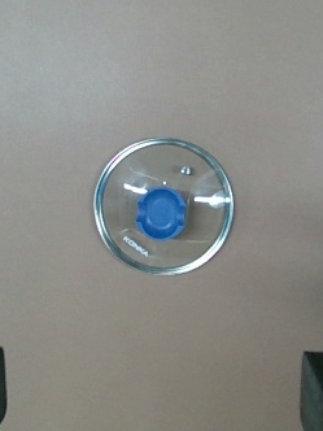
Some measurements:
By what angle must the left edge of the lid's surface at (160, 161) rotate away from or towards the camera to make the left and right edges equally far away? turn it 3° towards the camera
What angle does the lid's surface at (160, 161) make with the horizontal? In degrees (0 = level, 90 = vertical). 0°
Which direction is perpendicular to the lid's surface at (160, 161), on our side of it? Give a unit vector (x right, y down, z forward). [-0.05, 0.15, -0.99]
